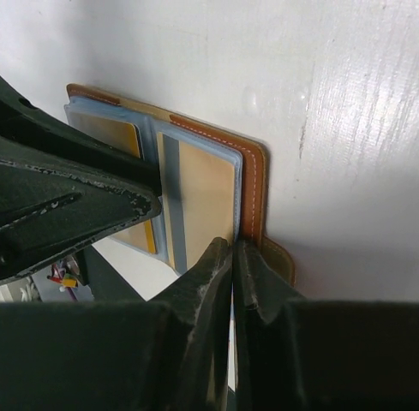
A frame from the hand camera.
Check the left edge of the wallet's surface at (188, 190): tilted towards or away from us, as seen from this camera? away from us
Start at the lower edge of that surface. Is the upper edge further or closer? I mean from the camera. closer
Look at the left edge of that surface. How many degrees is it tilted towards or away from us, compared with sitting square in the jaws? 39 degrees away from us
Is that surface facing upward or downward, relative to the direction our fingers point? upward
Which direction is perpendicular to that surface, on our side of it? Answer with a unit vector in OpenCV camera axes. [-0.69, 0.39, -0.61]
